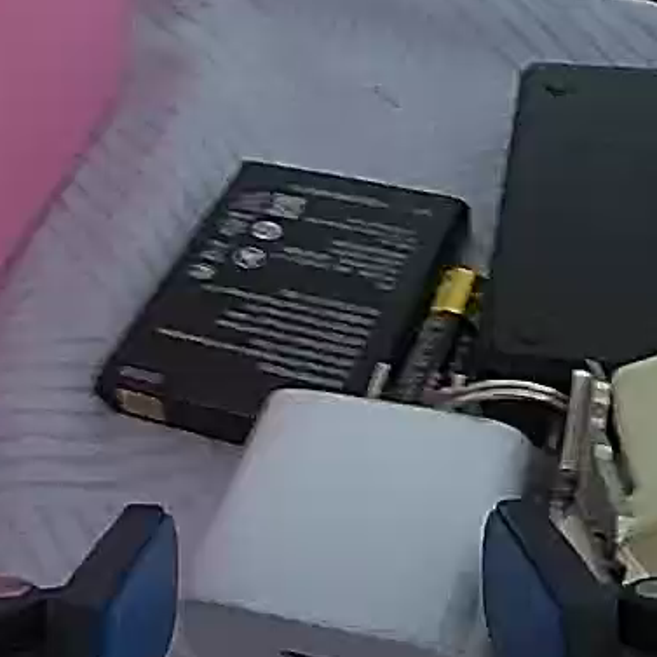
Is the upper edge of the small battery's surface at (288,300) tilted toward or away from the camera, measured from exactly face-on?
Away from the camera

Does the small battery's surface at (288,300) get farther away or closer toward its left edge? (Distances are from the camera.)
Farther away

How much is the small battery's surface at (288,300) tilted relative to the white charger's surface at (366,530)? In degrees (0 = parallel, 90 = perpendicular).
2°

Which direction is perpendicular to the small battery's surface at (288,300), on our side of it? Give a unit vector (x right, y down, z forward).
[-0.12, -0.69, -0.71]

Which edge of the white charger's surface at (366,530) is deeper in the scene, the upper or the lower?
The upper edge

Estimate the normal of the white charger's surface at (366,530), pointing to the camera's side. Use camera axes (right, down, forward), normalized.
[-0.12, -0.67, -0.73]

